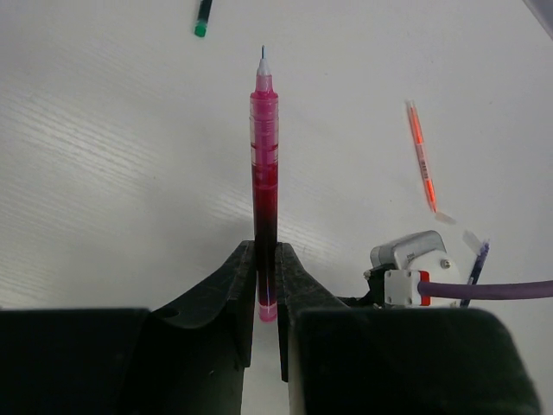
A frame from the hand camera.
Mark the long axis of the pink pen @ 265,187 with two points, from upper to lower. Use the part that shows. 265,46 and 265,321
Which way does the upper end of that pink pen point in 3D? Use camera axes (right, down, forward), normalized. (0.02, -0.86, -0.52)
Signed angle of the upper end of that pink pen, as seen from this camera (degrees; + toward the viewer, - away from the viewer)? 33
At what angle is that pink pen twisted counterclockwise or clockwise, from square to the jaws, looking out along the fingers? CW by 2 degrees
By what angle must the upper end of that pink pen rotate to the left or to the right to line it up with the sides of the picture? 0 degrees
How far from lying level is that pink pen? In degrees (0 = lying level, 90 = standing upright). 28 degrees
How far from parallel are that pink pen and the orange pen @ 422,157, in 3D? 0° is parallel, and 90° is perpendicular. 29 degrees
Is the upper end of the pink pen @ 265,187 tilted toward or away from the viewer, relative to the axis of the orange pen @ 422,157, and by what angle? Toward by 24 degrees
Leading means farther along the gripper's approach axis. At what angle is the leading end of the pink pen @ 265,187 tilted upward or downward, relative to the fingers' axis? Up by 71 degrees
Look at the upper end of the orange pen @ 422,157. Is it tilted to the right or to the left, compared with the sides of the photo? Left
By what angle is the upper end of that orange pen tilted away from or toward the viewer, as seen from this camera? Toward by 6 degrees
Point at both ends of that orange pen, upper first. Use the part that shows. 409,101 and 433,212
